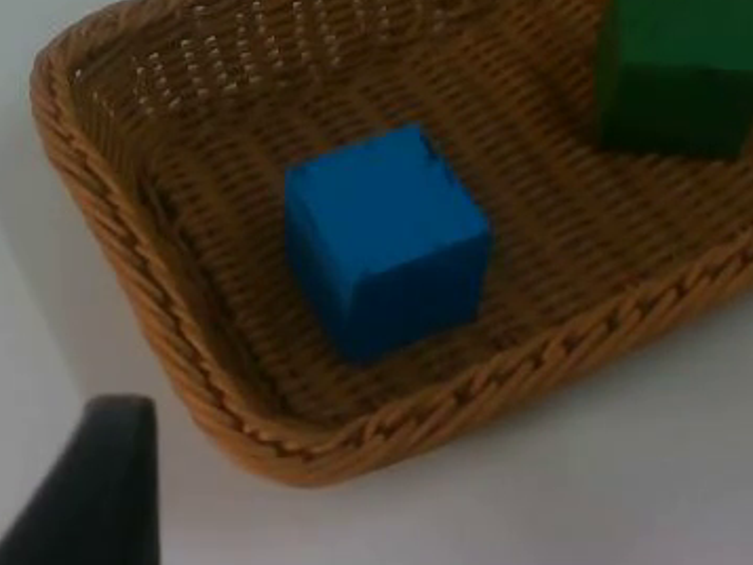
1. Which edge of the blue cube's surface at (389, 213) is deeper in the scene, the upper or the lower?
Upper.
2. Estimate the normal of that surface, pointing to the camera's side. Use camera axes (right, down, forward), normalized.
x=0.05, y=-0.54, z=-0.84
